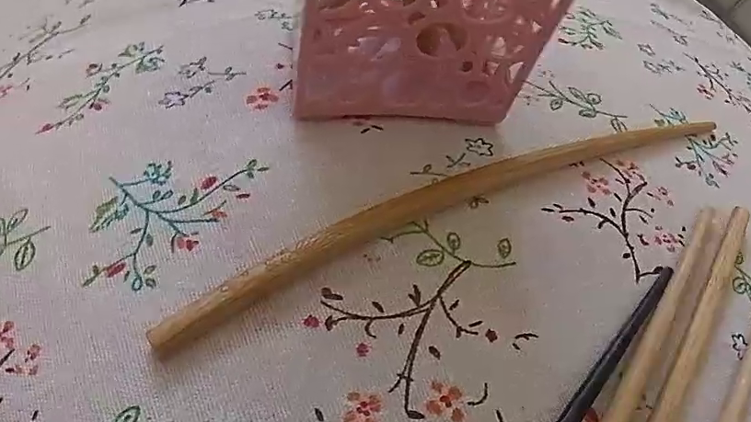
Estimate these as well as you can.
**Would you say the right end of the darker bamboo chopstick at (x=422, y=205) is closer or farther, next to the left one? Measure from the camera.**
Farther.

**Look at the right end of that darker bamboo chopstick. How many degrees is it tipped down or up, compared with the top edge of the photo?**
22 degrees up.

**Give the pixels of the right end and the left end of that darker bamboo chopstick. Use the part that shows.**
(x=716, y=126) and (x=152, y=349)

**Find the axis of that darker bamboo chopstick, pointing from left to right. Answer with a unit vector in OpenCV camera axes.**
[0.81, -0.36, 0.47]

